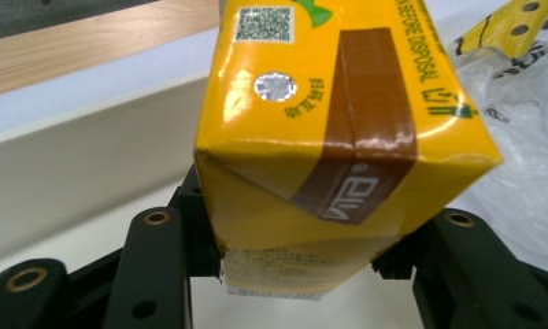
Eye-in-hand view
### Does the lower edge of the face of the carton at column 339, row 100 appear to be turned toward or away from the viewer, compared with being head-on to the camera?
toward the viewer

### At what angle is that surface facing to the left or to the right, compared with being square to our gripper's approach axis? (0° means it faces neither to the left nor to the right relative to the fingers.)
to the right by 2 degrees

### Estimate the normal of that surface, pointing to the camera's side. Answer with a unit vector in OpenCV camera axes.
x=0.07, y=-0.46, z=-0.89

